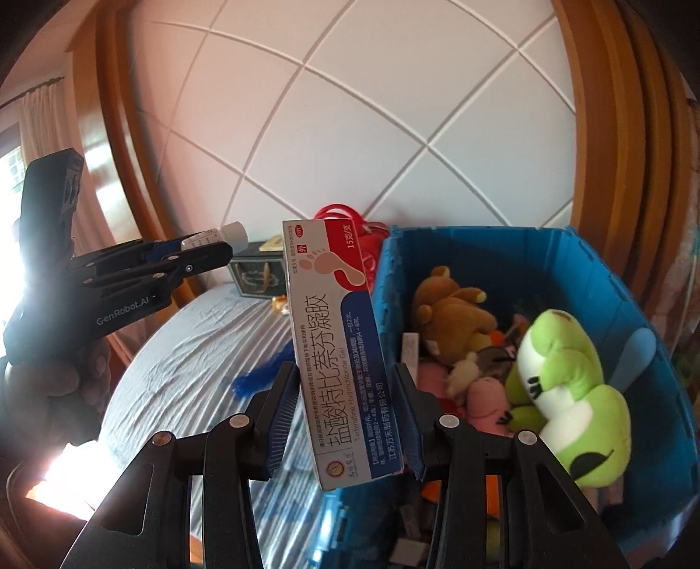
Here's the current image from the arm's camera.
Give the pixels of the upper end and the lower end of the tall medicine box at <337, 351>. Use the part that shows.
<316, 214> and <360, 485>
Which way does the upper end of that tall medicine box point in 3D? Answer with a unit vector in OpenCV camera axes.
x=-0.17, y=-0.89, z=0.42
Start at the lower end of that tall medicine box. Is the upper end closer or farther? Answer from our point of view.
Farther
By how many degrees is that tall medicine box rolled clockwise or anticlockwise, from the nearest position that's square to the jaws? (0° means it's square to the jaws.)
12° anticlockwise
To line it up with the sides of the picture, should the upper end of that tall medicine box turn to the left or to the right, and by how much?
Turn it 9° to the right
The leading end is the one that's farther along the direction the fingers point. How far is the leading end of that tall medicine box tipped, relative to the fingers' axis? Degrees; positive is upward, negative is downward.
53
